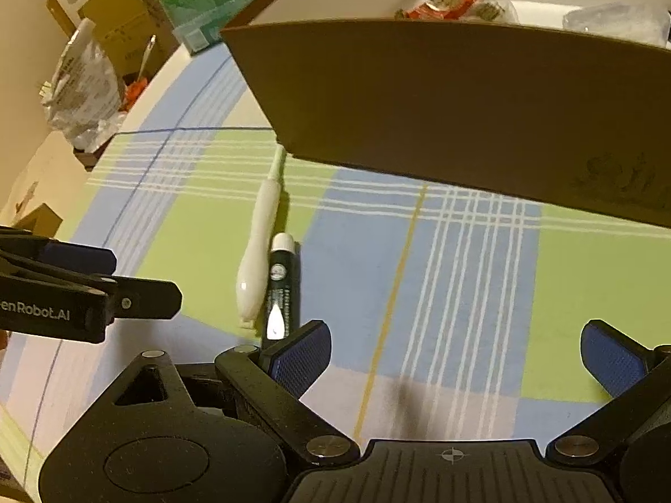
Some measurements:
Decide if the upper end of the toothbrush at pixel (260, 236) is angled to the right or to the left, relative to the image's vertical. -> Right
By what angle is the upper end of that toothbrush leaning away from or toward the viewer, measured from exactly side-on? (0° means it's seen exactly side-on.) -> 42° away
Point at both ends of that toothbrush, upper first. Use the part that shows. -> (281, 145) and (245, 328)
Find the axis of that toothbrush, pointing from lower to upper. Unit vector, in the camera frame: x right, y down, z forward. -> (0.04, -0.78, 0.62)
